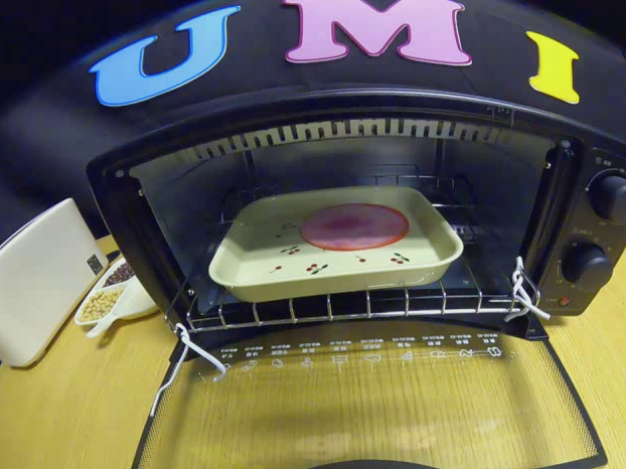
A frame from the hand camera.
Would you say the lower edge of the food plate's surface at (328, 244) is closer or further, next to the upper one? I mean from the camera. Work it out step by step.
Normal (right, down, forward): [-0.13, -0.85, -0.52]
Result: Closer.

